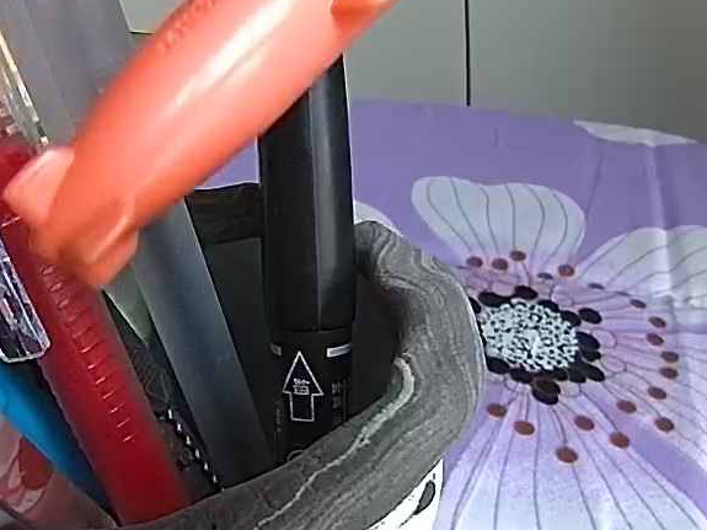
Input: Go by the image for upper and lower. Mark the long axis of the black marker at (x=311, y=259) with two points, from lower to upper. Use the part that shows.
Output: (x=313, y=459) and (x=304, y=59)
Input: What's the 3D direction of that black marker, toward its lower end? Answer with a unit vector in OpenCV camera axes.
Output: (0.00, 0.98, 0.18)
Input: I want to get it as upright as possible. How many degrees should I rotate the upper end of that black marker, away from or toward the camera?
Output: Turn it toward the camera by 20°.
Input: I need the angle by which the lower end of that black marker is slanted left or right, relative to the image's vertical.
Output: Right by 1°.
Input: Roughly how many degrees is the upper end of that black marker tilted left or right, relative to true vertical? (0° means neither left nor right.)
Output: Right by 3°.
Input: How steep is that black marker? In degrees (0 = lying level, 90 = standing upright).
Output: 69°.
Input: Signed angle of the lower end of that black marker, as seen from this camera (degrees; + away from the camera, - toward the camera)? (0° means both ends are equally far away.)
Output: 10
